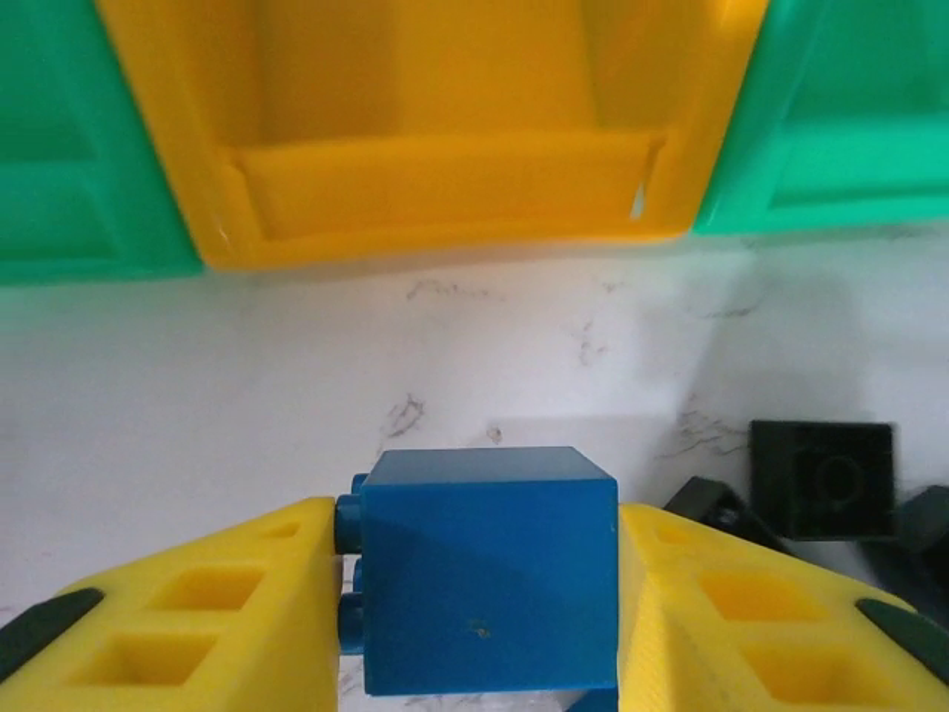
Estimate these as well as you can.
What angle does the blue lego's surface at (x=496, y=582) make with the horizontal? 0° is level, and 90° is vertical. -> 6 degrees.
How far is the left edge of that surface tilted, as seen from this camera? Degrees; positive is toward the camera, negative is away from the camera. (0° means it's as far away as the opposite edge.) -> 2
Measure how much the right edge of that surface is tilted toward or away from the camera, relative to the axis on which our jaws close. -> Away by 1 degree.
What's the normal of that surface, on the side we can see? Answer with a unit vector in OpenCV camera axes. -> [0.00, -0.01, -1.00]
